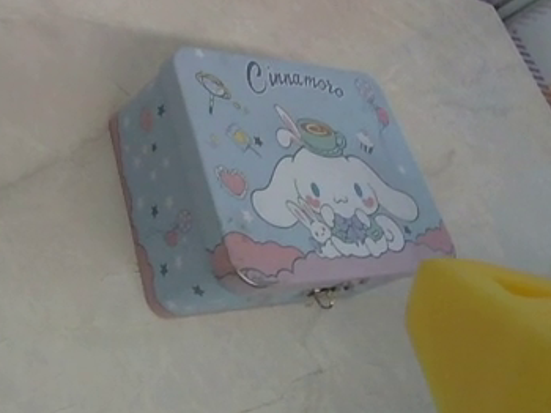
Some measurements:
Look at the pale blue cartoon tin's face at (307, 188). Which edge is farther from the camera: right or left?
Right.

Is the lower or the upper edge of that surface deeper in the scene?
Upper.

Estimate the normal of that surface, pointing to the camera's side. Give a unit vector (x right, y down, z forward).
(0.66, -0.36, -0.66)

